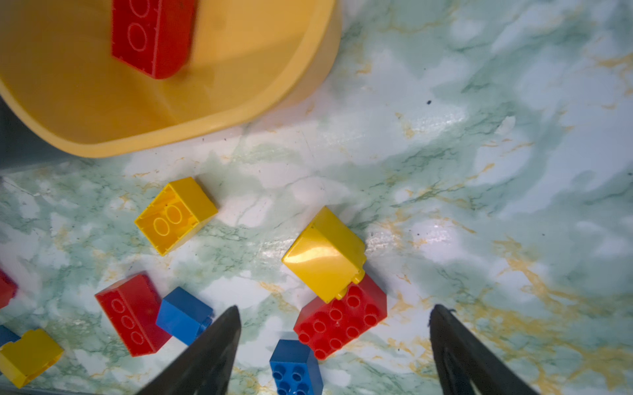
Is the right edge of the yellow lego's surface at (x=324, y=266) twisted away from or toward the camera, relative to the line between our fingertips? Toward.
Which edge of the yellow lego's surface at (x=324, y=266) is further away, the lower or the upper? Lower.
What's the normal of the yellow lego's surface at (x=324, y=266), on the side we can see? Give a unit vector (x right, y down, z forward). x=-0.25, y=0.27, z=-0.93
